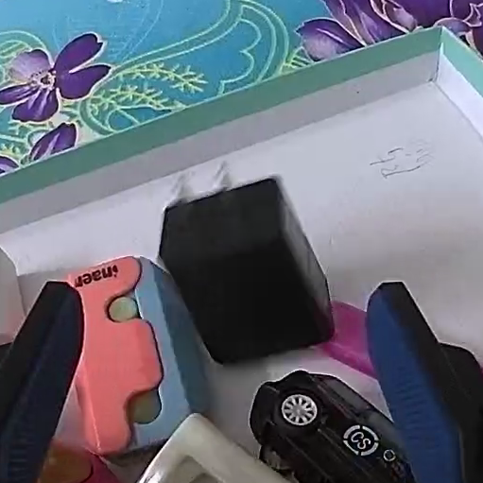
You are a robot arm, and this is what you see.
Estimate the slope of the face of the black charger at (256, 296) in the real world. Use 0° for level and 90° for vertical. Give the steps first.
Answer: Normal (right, down, forward): [0.05, 0.66, -0.75]
Up: [-0.13, -0.52, -0.84]
Result: 73°.
